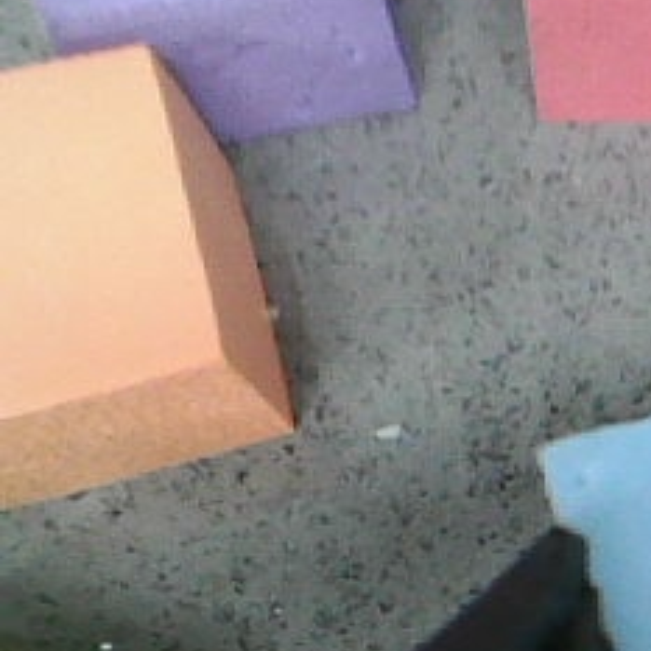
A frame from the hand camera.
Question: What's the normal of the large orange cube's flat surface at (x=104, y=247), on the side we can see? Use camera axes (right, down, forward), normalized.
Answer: (-0.18, -0.27, -0.95)

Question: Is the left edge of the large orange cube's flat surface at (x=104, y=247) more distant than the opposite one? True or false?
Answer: true

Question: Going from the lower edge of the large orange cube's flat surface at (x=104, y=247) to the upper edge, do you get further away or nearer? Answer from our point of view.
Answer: further away

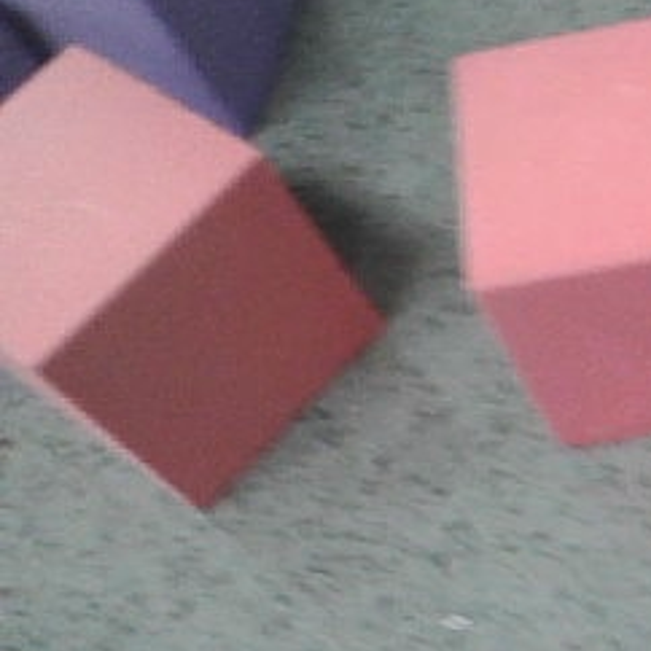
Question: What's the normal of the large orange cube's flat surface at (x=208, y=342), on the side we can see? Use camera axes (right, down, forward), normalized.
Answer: (0.63, 0.41, -0.66)

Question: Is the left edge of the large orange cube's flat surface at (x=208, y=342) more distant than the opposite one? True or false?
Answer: false

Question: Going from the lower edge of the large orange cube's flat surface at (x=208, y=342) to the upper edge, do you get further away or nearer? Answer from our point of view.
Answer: nearer

